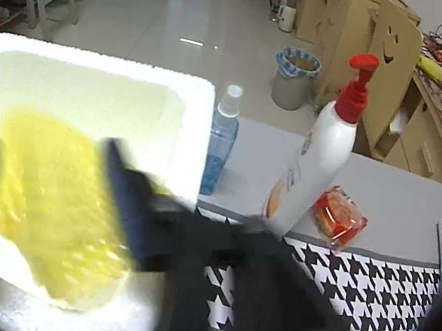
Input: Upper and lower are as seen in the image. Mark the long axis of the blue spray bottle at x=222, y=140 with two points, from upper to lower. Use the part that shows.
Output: x=235, y=84 and x=204, y=195
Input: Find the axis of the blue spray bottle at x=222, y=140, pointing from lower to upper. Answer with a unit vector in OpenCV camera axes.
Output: (0.23, -0.73, -0.64)
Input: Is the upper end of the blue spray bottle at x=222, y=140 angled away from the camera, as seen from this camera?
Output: no
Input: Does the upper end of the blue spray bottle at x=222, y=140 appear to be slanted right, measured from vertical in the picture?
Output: yes
